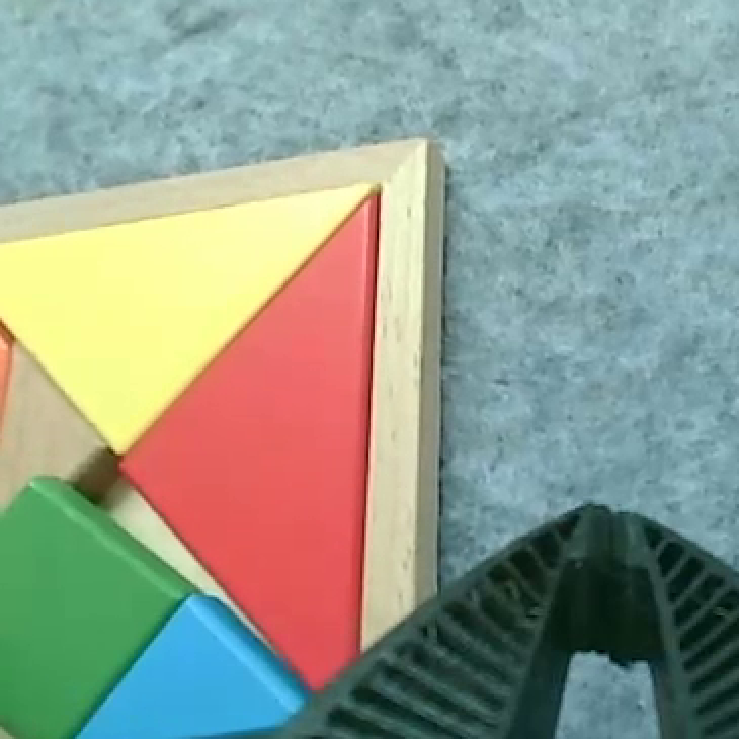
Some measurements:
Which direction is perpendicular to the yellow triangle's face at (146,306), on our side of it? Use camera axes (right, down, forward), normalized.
[-0.46, -0.30, -0.83]

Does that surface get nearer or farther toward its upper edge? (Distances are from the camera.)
Farther.

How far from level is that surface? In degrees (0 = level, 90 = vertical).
0°.

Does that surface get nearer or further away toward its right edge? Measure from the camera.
Nearer.

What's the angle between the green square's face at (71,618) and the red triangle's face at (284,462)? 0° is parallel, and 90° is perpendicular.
3°.

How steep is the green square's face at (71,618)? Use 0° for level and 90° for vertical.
3°.

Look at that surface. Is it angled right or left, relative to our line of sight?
Left.

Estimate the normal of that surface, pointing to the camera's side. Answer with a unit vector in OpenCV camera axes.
[-0.44, -0.25, -0.86]

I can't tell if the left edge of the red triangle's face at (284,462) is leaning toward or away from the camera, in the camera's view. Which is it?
Away.

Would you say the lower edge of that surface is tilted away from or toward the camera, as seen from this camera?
Toward.

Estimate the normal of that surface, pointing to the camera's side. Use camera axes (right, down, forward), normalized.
[-0.46, -0.29, -0.84]

